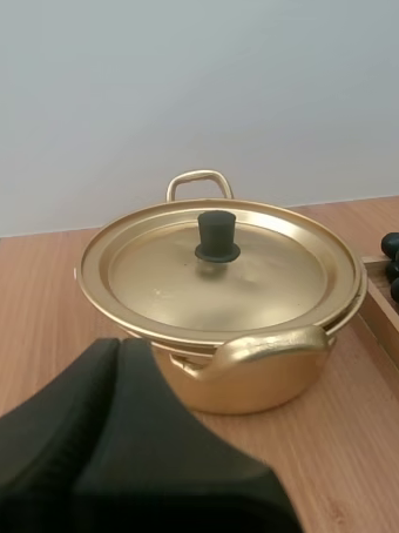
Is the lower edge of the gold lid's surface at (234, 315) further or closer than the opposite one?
Closer

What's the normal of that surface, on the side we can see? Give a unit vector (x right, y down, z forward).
[0.00, -0.85, -0.53]

